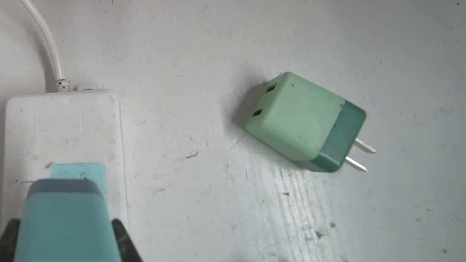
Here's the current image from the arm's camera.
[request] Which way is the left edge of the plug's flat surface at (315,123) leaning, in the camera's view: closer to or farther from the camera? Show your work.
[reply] Normal (right, down, forward): (0.30, -0.11, -0.95)
Result: closer
